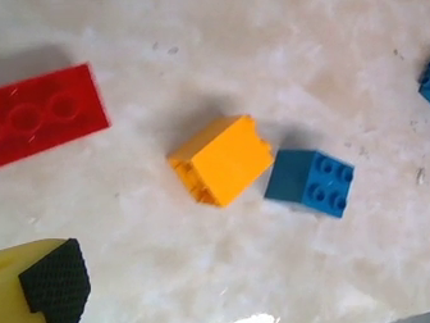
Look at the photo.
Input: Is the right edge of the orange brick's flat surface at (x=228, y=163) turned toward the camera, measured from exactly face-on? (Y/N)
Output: N
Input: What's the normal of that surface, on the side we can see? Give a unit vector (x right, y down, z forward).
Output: x=0.43, y=0.04, z=-0.90
